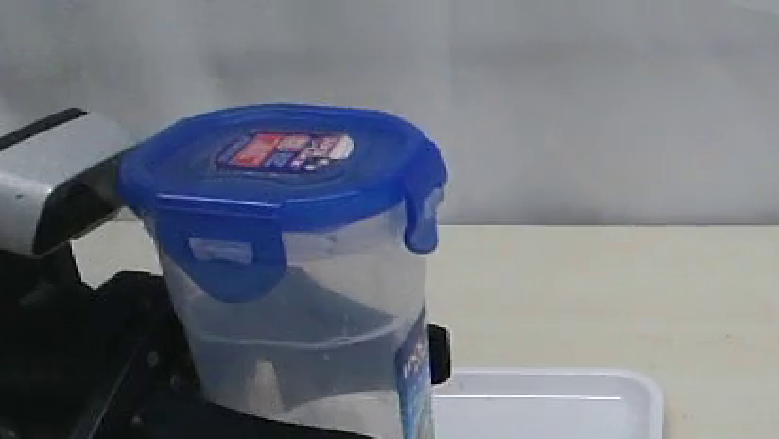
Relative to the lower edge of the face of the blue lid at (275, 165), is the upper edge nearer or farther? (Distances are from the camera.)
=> farther
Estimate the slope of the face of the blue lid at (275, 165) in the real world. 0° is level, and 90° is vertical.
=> 3 degrees
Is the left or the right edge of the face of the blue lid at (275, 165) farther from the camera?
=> left
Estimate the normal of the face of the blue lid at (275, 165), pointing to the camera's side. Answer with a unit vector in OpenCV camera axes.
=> [-0.13, -0.90, -0.41]
